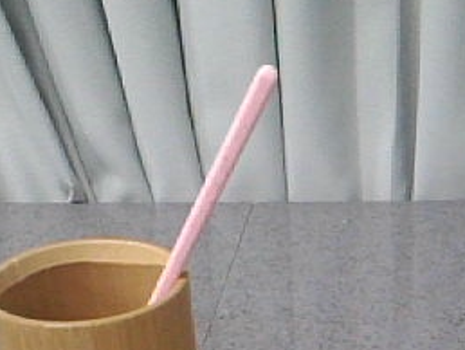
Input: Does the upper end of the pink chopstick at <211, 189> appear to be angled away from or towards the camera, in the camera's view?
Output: towards the camera
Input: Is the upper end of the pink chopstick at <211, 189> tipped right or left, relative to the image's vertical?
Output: right
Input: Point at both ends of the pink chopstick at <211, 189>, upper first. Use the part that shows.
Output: <271, 66> and <154, 306>
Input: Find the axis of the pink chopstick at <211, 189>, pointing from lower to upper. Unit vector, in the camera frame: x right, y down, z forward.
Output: [0.44, -0.85, -0.30]
